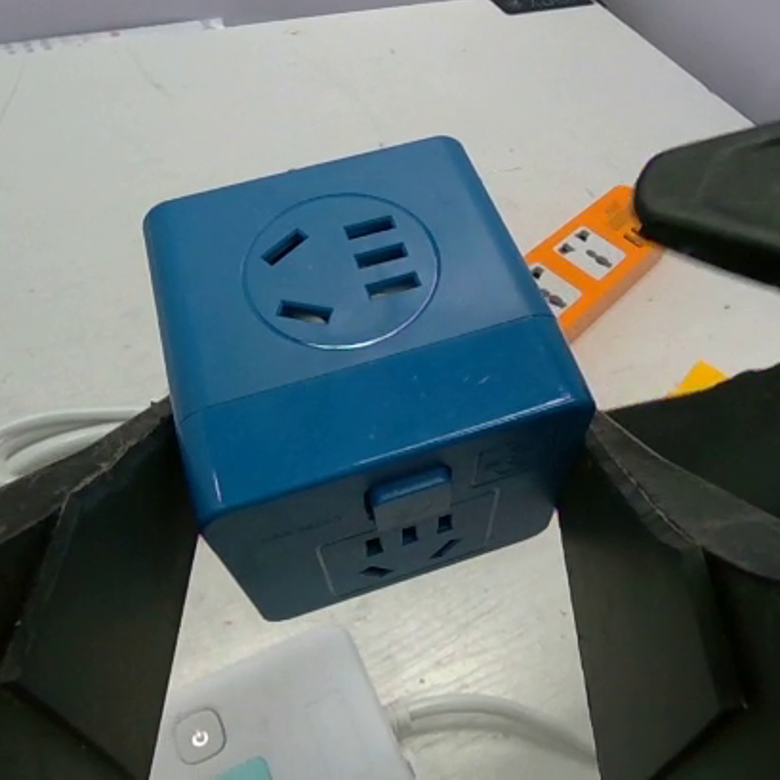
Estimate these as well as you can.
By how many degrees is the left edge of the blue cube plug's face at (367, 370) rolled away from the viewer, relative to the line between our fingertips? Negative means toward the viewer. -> 2
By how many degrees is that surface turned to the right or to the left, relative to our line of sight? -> To the left by 6 deg
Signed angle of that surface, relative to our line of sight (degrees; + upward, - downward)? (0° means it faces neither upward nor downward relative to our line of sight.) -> 28
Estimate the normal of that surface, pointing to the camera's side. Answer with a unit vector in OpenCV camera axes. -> (-0.06, -0.45, -0.89)
